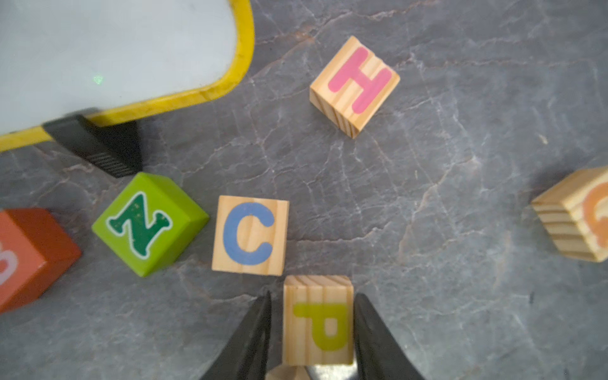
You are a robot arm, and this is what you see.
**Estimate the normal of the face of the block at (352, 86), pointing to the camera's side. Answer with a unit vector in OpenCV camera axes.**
[-0.01, -0.06, -1.00]

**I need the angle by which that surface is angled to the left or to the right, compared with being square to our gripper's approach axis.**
0°

